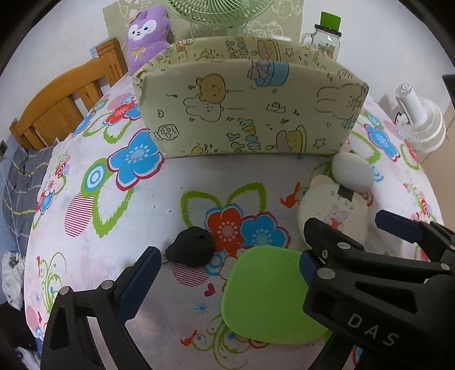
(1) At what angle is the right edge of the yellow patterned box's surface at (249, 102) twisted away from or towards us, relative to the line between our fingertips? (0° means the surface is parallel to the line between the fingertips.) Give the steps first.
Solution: Normal (right, down, forward): [0.02, 0.85, -0.52]
Line between the fingertips: [1.00, 0.01, 0.00]
Result: 2 degrees away from us
